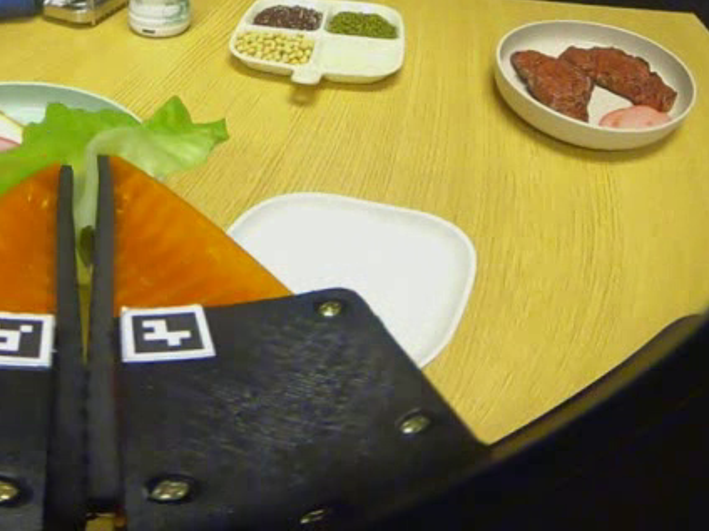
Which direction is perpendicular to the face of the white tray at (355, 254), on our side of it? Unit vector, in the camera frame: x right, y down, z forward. [0.12, -0.55, -0.83]
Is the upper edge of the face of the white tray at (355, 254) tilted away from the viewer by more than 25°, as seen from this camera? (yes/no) Yes.
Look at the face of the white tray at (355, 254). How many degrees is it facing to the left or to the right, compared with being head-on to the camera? 8° to the right.
